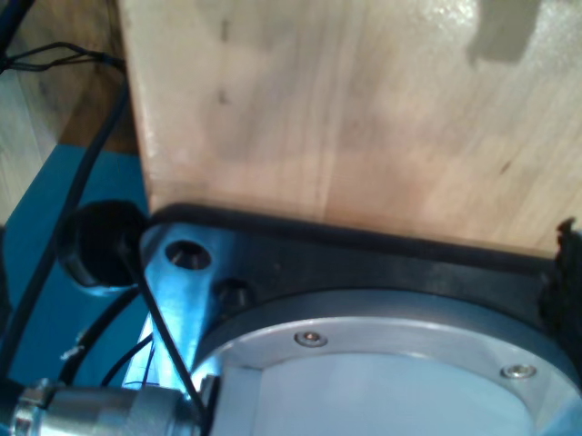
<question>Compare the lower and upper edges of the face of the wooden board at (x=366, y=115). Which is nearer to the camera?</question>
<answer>Upper</answer>
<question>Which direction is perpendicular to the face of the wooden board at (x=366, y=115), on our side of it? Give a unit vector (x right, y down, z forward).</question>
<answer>(-0.12, 0.71, -0.69)</answer>
